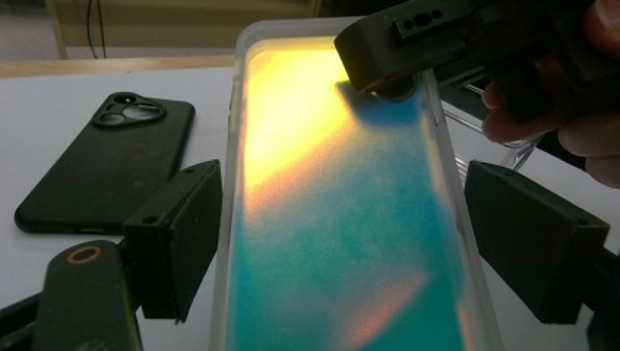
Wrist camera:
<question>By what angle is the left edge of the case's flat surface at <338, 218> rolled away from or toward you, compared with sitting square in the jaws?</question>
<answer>Away from me by 2 degrees.</answer>
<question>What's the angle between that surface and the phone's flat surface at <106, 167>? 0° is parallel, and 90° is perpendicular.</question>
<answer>34 degrees.</answer>
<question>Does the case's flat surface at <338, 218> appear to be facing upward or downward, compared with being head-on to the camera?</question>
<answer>Upward.</answer>
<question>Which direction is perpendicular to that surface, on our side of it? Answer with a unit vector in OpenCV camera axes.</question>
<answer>x=-0.04, y=-0.36, z=-0.93</answer>
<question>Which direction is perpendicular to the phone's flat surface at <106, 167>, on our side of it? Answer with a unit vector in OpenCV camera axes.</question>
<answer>x=0.19, y=-0.78, z=-0.60</answer>
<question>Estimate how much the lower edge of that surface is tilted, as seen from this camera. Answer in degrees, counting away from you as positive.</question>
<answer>-53</answer>
